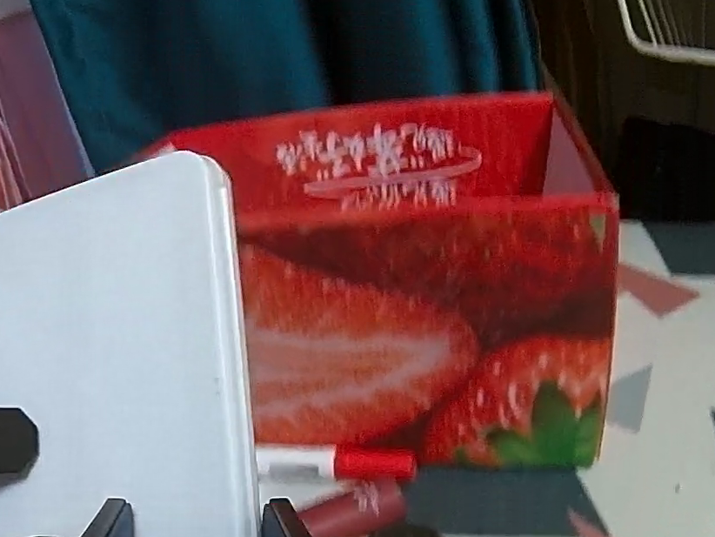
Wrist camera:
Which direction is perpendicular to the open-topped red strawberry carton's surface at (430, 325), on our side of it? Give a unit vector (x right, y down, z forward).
[-0.19, 0.42, -0.89]

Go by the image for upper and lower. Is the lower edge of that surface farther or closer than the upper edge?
farther

